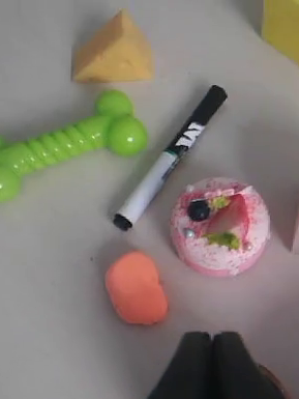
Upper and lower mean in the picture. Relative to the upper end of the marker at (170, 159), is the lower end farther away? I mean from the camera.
no
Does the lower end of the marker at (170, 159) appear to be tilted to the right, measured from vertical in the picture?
no
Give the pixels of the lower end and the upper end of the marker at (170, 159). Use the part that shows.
(118, 227) and (222, 88)
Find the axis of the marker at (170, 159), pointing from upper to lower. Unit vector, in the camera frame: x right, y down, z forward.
(-0.56, 0.76, -0.34)
